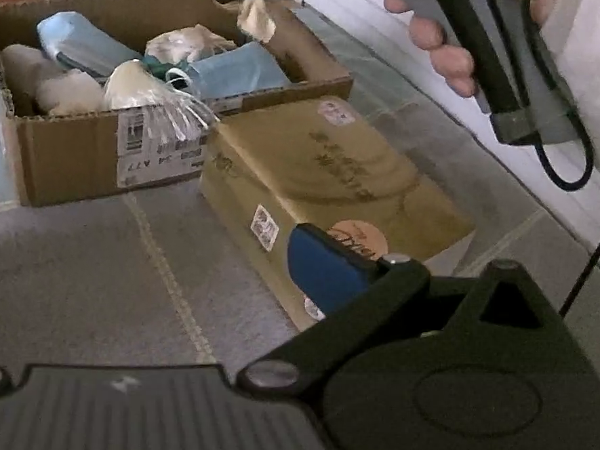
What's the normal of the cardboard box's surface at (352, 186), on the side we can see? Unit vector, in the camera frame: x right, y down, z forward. x=0.28, y=-0.65, z=-0.70
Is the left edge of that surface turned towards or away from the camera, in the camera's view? Towards
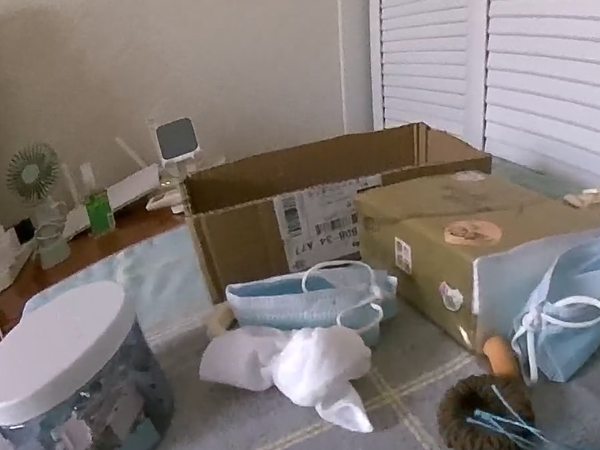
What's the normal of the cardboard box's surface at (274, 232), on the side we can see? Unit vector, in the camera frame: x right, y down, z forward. x=0.24, y=0.34, z=-0.91
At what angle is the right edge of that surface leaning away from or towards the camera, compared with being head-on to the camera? 13° away
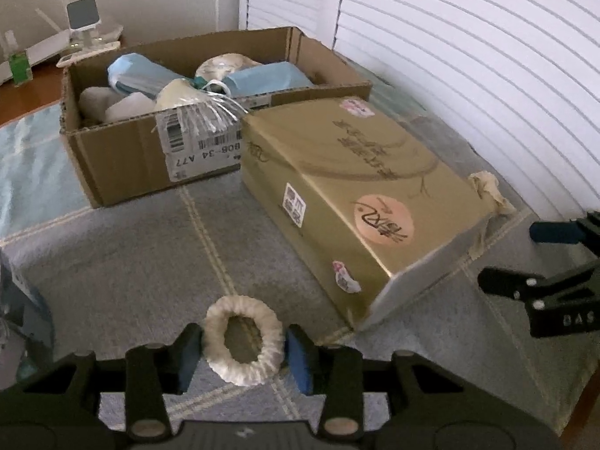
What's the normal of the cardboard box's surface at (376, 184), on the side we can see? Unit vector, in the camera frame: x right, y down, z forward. x=0.14, y=-0.64, z=-0.76
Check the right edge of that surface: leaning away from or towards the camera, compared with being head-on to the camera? Away
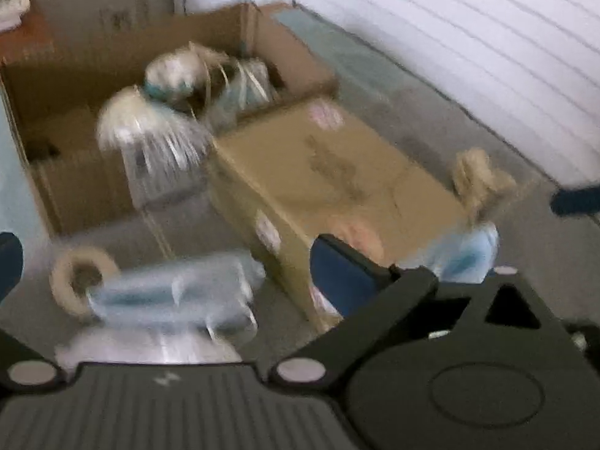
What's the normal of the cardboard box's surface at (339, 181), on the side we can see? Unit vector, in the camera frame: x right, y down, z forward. x=0.14, y=-0.63, z=-0.77
